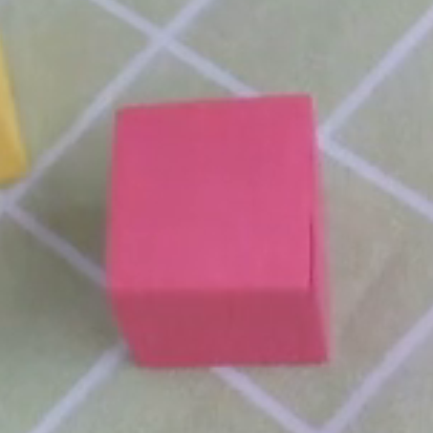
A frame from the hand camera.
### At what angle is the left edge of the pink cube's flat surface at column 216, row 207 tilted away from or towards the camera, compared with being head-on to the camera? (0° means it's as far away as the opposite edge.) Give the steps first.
Normal (right, down, forward): x=-0.12, y=-0.42, z=-0.90
Result: 8° away.

